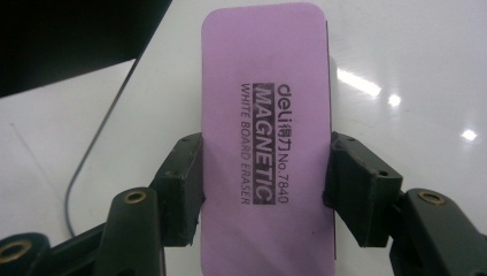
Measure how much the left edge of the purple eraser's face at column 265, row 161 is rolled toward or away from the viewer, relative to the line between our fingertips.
6° away from the viewer

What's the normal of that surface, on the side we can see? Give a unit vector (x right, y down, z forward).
x=-0.09, y=0.04, z=-0.99

